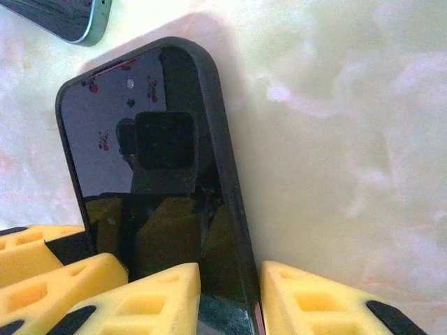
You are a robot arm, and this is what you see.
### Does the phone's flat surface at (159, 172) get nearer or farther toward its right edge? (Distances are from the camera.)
nearer

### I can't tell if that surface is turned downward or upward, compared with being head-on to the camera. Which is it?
down

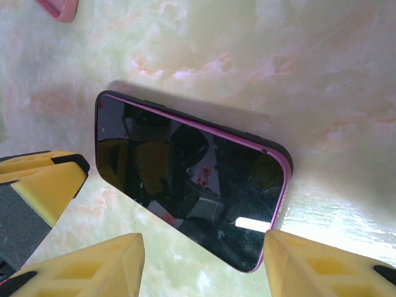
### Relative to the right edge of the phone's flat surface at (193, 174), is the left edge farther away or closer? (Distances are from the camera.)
farther away

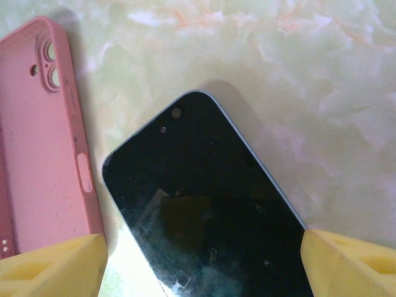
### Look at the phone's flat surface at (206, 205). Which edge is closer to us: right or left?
right

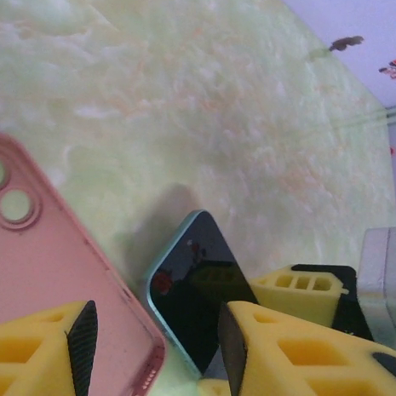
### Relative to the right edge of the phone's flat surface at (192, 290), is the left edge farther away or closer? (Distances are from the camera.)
closer

